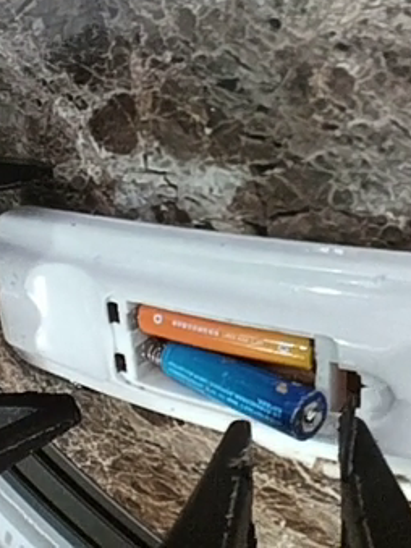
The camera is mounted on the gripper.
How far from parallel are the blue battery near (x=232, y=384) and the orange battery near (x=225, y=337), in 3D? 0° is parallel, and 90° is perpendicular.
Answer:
11°.
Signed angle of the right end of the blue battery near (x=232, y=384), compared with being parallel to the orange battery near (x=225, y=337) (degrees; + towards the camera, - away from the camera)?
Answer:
6
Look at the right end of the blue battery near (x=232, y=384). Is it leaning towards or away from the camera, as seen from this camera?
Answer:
Towards.
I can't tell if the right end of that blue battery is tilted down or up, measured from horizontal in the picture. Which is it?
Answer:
Down.
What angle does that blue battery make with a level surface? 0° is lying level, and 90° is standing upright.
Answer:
10°.
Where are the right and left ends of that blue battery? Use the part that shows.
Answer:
(x=323, y=421) and (x=142, y=344)
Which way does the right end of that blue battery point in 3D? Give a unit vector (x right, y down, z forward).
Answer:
(0.75, 0.24, -0.62)
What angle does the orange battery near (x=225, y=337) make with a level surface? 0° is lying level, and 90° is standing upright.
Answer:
0°.
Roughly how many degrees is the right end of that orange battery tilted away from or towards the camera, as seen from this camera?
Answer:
Towards by 28°.
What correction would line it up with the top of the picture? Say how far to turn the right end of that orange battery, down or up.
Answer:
Turn it up by 12°.
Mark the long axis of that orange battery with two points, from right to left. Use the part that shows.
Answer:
(x=315, y=354) and (x=136, y=317)
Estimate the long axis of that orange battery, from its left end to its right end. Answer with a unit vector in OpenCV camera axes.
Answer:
(0.85, 0.13, -0.51)
